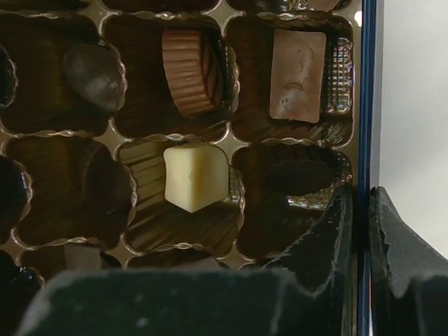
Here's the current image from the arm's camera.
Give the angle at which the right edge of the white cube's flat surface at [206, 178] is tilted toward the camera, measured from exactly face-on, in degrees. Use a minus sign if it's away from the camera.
-33
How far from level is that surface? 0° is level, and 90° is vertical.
31°
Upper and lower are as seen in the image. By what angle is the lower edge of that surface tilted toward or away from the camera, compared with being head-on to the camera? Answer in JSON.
{"direction": "away", "degrees": 11}
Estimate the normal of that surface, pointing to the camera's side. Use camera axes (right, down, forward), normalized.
[0.57, 0.14, -0.81]
